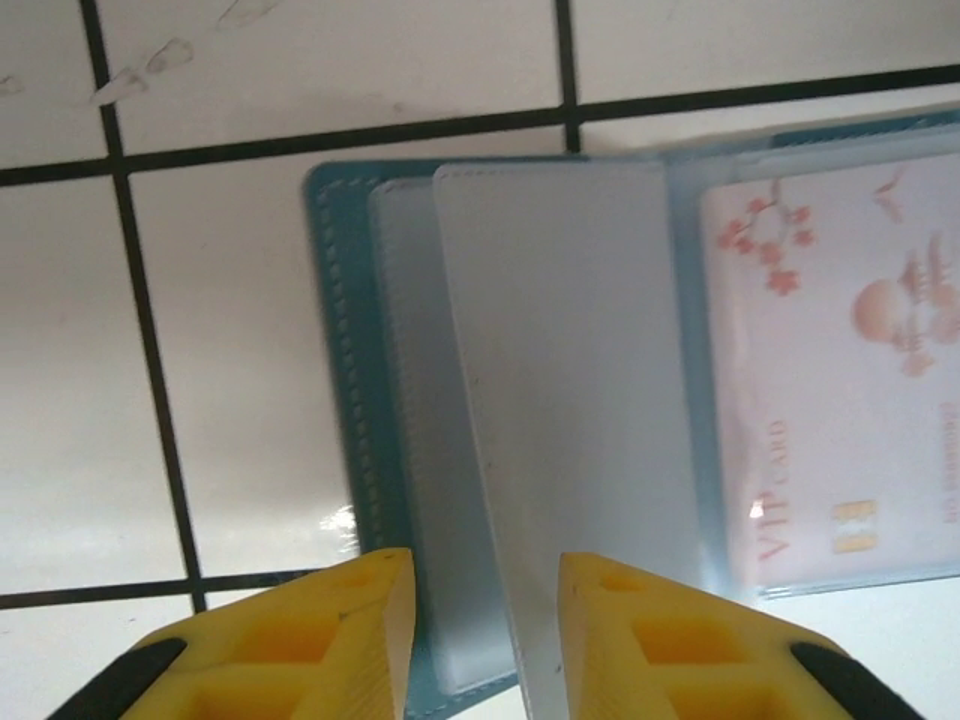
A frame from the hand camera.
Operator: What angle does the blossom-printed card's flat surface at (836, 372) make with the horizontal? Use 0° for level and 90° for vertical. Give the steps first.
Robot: Normal (right, down, forward): [0.01, 0.14, -0.99]
Up: [-0.02, 0.15, -0.99]
Result: 2°
